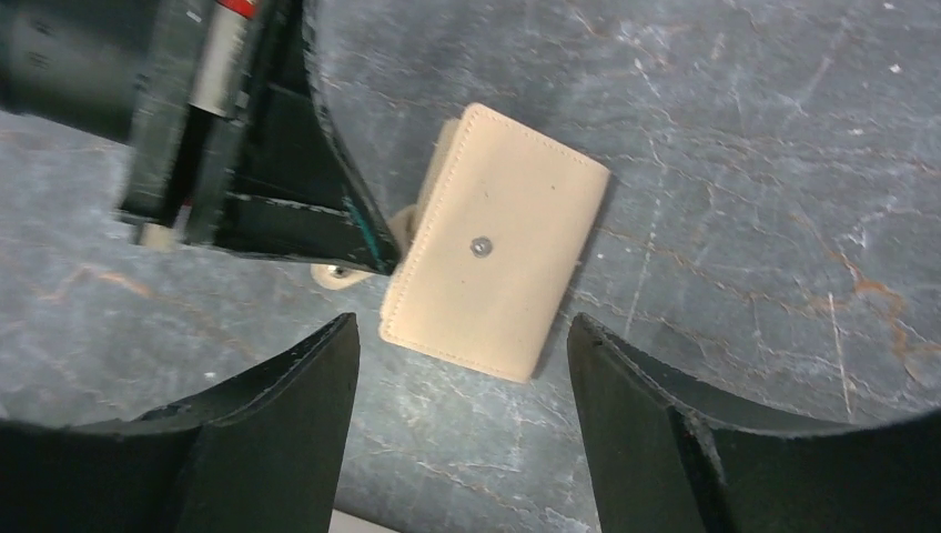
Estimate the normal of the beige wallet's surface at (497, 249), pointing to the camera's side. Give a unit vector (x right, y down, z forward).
(0.29, 0.18, -0.94)
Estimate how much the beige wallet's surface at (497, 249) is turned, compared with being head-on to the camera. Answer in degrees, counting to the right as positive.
20
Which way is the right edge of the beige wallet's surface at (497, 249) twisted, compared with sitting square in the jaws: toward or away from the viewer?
away from the viewer
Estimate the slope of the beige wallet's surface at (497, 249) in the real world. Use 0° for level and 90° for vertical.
40°
